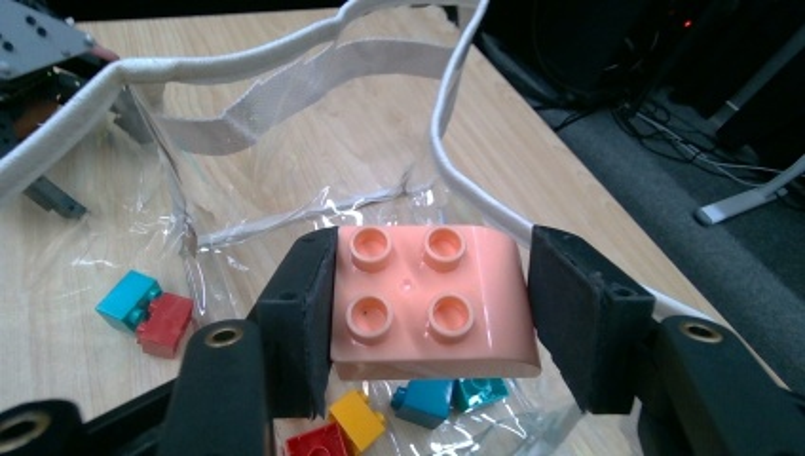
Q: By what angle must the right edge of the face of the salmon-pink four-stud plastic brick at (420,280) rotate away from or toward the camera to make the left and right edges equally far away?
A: Turn it 3 degrees toward the camera
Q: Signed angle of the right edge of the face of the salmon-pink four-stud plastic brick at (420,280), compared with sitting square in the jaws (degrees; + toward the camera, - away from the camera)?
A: 0
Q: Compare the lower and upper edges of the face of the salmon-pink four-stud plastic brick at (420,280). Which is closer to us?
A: The lower edge
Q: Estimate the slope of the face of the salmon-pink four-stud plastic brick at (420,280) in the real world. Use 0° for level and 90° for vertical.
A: 11 degrees
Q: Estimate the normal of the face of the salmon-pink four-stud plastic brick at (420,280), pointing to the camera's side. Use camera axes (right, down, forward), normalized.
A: [0.01, -0.58, -0.81]
